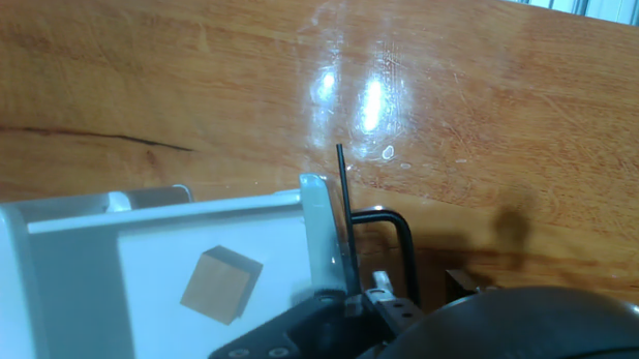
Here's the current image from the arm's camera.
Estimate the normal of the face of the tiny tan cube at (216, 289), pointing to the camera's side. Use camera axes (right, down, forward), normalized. (-0.04, 0.01, -1.00)
